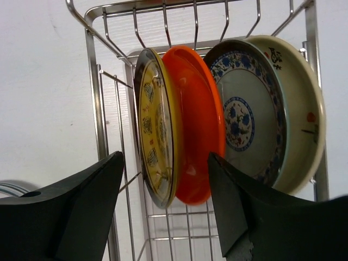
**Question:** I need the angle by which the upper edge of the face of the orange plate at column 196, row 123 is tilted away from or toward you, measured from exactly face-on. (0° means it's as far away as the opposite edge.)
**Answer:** toward by 7°

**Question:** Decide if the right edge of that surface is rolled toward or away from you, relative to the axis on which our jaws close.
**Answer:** toward

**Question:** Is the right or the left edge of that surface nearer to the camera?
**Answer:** right

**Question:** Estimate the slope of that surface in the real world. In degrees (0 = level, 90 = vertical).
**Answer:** 50°

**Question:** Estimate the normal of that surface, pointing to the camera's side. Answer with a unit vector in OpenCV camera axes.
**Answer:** x=-0.80, y=0.11, z=-0.59

